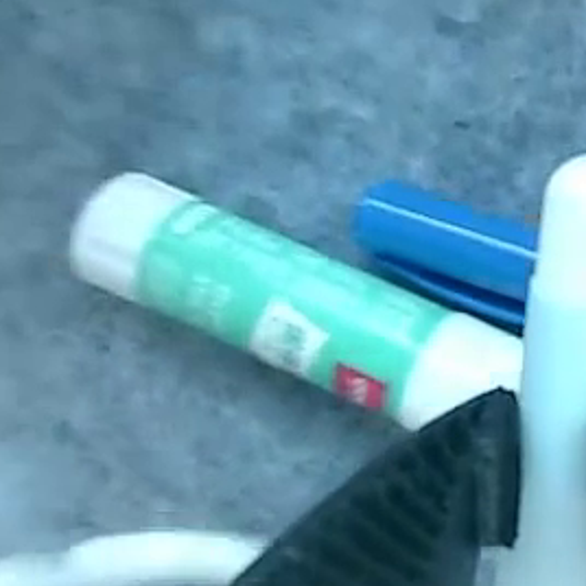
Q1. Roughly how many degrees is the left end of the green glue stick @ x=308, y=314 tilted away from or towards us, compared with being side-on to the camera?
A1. away by 25°

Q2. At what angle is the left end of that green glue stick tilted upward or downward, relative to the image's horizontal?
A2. up by 23°

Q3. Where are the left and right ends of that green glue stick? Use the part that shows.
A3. x=77, y=214 and x=512, y=403

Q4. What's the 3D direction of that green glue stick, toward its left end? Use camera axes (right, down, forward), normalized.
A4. (-0.82, -0.38, 0.42)

